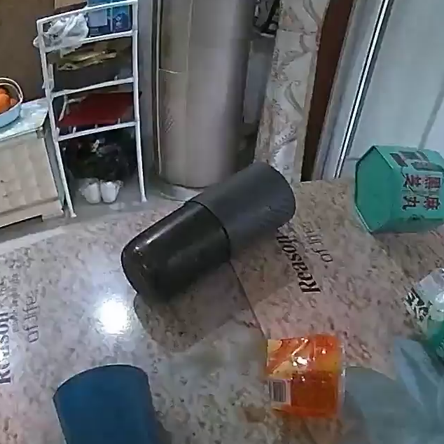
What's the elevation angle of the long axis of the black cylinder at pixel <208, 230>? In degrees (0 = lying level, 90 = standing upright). 5 degrees
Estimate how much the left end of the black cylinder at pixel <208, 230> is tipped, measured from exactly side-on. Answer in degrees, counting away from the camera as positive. -27
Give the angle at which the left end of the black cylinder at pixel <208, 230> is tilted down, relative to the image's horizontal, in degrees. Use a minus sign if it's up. 33
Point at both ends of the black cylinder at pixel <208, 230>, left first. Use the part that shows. <131, 284> and <287, 181>
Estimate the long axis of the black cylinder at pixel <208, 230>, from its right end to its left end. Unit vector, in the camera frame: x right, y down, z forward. [-0.74, 0.48, -0.47]
